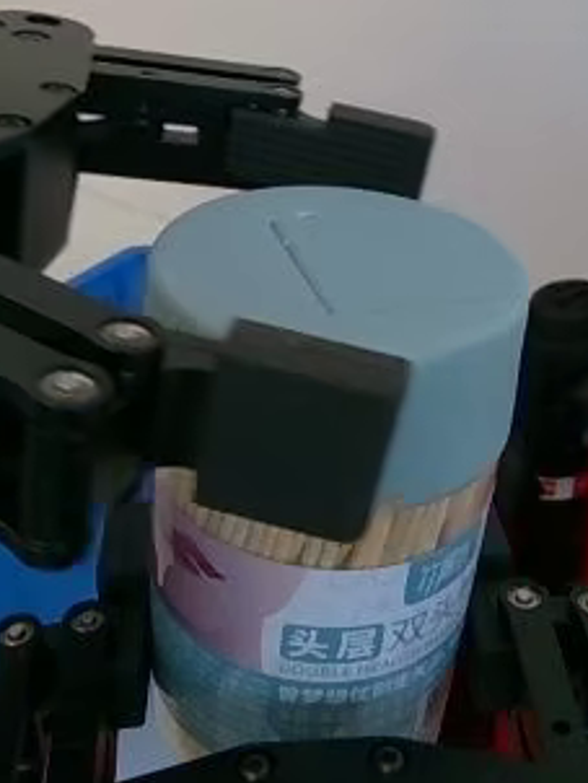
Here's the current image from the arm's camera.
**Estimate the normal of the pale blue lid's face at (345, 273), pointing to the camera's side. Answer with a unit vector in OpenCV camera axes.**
[0.09, -0.79, -0.60]

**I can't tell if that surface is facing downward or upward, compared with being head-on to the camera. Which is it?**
up

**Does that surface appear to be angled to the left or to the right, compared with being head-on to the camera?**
right

